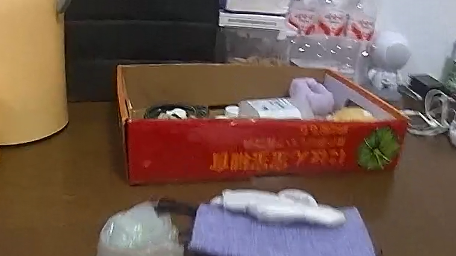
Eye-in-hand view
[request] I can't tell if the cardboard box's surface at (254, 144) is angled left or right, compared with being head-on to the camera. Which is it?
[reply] right
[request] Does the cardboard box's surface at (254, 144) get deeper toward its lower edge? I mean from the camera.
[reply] yes
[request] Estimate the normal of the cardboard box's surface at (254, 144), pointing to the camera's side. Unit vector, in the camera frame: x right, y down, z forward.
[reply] [0.25, 0.41, -0.88]
